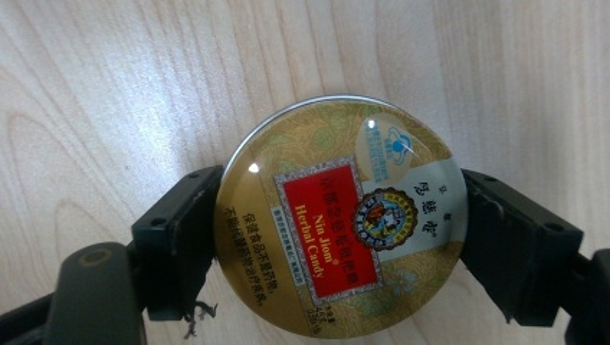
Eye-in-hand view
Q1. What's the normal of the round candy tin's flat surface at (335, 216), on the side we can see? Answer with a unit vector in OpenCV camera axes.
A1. [0.03, 0.21, -0.98]

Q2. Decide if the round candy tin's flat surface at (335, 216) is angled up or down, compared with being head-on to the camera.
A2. Down.

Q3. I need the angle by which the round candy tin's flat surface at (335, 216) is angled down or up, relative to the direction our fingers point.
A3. 6° up.

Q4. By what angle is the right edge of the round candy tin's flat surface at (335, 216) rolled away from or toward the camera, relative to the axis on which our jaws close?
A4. 1° away.

